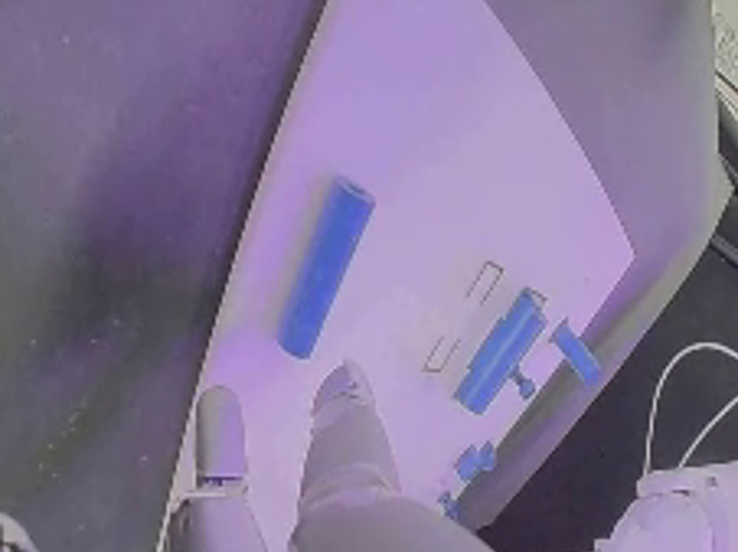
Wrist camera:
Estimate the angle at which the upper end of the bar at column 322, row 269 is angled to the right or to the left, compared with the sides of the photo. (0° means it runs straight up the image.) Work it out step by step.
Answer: Ends: upper column 357, row 187; lower column 288, row 351
Result: 23 degrees right
